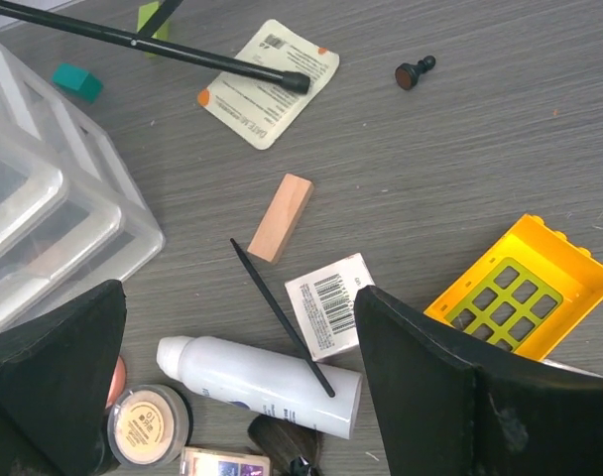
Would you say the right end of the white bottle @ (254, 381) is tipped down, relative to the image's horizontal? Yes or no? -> yes
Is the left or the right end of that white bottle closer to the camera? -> right
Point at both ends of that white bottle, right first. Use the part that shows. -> (355, 417) and (157, 347)
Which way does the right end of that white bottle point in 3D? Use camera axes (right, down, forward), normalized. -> [0.94, 0.19, -0.29]
